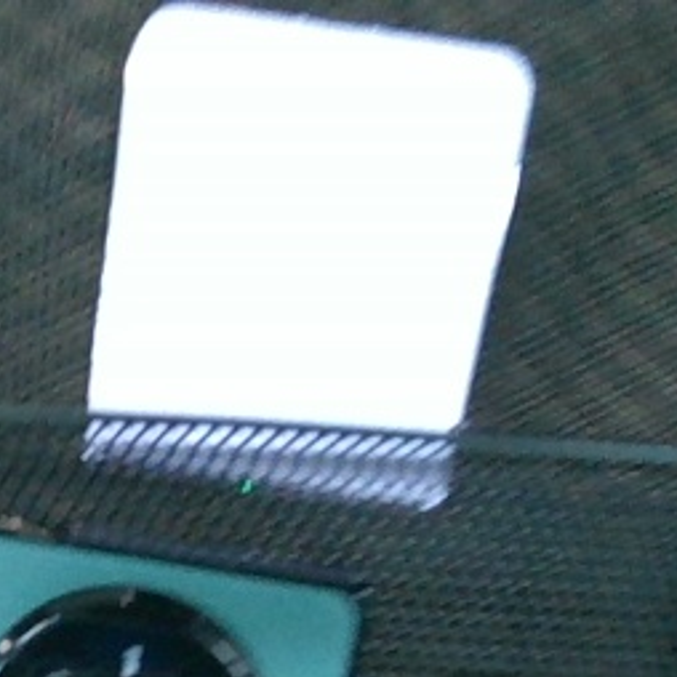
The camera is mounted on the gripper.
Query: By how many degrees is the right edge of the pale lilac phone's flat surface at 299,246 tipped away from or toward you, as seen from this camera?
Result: Away by 5 deg.
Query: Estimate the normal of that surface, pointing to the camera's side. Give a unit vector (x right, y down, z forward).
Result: [0.12, -0.03, -0.99]
